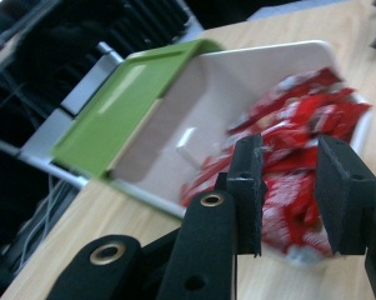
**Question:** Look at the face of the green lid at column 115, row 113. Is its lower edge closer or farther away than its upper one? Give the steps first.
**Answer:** Normal (right, down, forward): (-0.65, -0.53, -0.55)
Result: closer

